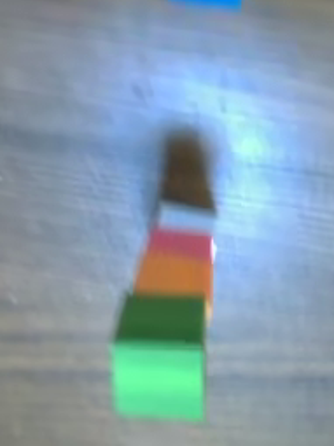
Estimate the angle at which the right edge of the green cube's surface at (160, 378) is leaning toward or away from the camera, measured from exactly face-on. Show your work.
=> Normal (right, down, forward): (-0.14, 0.42, -0.90)
Result: Toward by 11 deg
